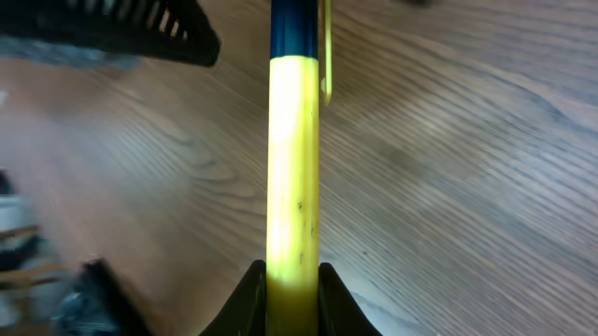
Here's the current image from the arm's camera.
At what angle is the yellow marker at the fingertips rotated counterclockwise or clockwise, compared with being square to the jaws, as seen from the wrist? 1 degree clockwise.
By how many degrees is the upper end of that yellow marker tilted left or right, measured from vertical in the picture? 1 degree right.
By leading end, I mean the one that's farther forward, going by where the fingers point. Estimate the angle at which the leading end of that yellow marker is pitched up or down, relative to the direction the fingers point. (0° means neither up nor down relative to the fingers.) 60 degrees up.
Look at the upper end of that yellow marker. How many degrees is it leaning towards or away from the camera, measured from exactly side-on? 7 degrees away from the camera.
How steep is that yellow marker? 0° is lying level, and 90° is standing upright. 4 degrees.
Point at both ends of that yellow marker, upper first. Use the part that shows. (x=295, y=0) and (x=290, y=335)
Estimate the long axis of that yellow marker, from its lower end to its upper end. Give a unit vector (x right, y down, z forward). (0.01, -1.00, 0.09)
